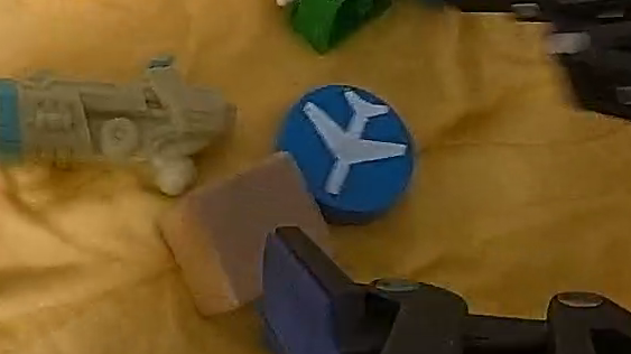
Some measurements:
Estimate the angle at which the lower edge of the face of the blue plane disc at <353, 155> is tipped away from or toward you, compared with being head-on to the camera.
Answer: Toward me by 27°
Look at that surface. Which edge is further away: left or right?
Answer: The right edge
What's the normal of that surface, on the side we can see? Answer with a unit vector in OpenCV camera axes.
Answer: (0.28, -0.40, -0.87)
